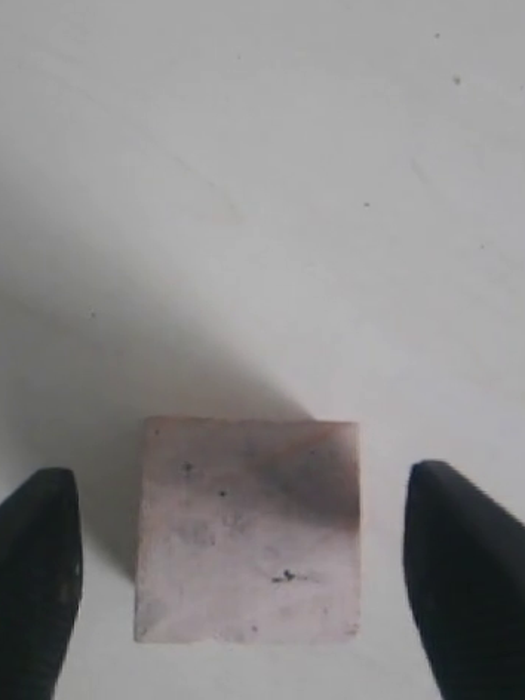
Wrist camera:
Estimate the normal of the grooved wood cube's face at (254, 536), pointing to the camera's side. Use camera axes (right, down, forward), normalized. (0.08, -0.09, -0.99)
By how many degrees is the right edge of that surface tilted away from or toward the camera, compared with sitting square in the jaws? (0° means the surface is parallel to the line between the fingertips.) 1 deg away.
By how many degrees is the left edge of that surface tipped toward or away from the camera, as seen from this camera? 4 deg toward.
